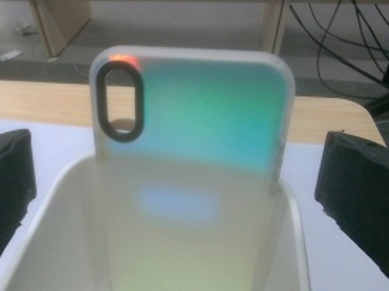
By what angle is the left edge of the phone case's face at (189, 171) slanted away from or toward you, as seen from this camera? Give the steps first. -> Normal (right, down, forward): (-0.06, 0.49, -0.87)
Result: 5° away from me.
